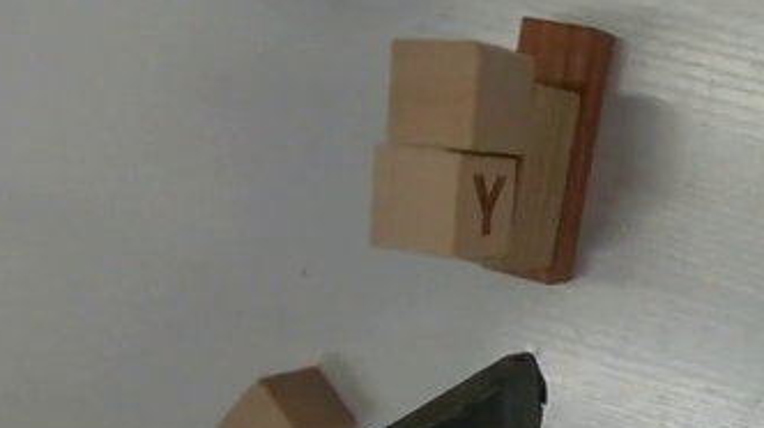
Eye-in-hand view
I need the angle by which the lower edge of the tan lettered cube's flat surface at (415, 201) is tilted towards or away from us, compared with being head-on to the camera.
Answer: 0 degrees
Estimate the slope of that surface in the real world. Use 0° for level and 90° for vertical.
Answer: 0 degrees
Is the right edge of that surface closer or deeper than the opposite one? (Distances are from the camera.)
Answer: closer
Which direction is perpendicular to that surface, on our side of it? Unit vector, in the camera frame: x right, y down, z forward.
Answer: (-0.64, 0.01, -0.77)
